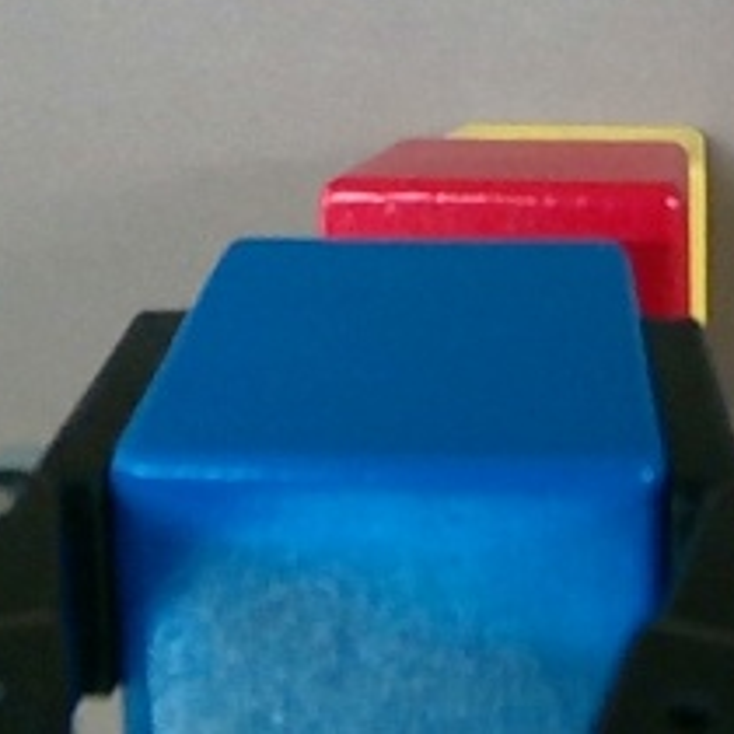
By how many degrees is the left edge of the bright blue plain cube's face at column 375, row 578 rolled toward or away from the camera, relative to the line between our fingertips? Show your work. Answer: Normal (right, down, forward): (-0.09, 0.51, -0.85)
Line between the fingertips: (0.99, 0.00, -0.10)
Result: 0 deg.
